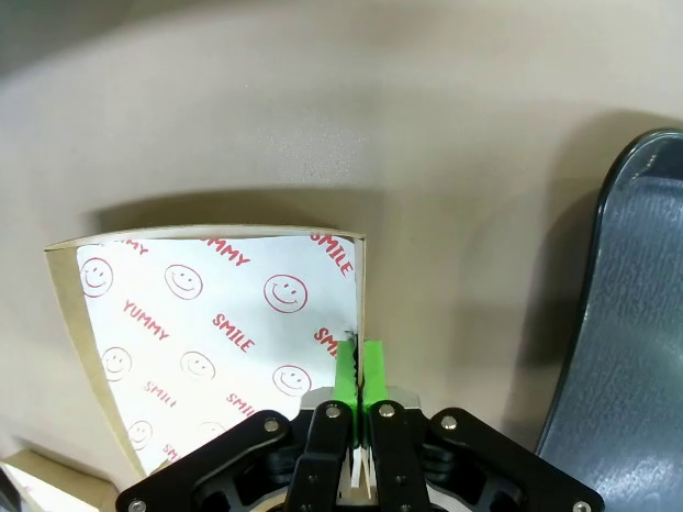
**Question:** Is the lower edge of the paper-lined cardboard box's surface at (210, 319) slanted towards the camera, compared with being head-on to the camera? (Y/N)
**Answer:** N

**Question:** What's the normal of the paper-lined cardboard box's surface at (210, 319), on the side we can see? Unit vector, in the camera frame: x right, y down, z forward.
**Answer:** x=0.00, y=0.35, z=-0.94

